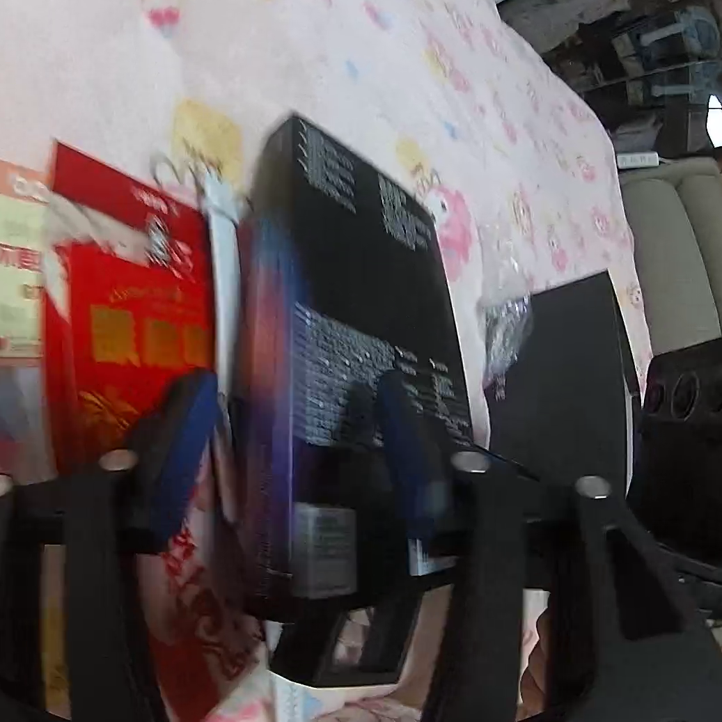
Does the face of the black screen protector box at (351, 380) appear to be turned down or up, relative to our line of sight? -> Up
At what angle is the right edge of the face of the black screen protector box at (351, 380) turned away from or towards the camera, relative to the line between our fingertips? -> Away by 37 degrees
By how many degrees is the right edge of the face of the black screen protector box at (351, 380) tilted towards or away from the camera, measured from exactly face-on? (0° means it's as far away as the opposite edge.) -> Away by 46 degrees
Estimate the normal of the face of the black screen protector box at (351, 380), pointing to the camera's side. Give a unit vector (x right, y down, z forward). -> [0.72, -0.25, -0.65]
